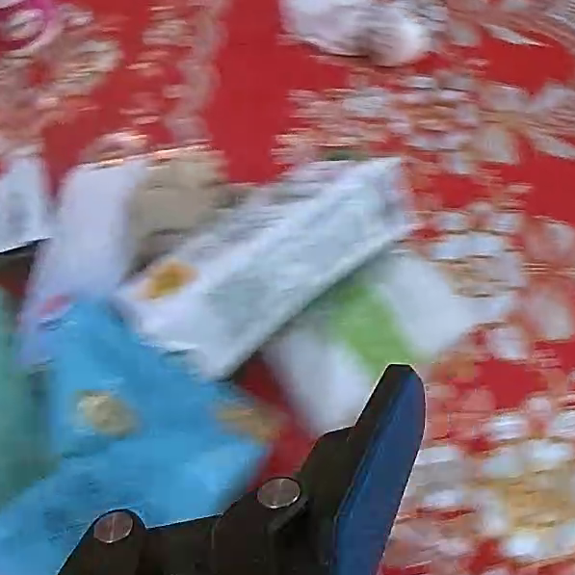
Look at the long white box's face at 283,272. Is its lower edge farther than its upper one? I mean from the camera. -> yes
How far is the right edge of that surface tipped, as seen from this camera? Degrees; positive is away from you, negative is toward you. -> 24
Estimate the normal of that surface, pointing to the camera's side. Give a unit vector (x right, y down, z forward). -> (0.40, 0.20, -0.89)
